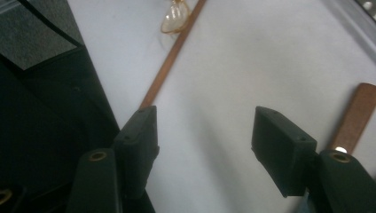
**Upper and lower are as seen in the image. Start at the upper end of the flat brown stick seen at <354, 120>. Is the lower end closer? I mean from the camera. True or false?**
True

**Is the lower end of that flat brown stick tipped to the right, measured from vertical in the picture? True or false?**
False

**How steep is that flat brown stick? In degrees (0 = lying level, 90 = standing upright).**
1 degree

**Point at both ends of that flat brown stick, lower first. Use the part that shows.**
<339, 153> and <370, 84>

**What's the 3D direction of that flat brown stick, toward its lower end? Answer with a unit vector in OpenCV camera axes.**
(-0.52, 0.83, -0.17)

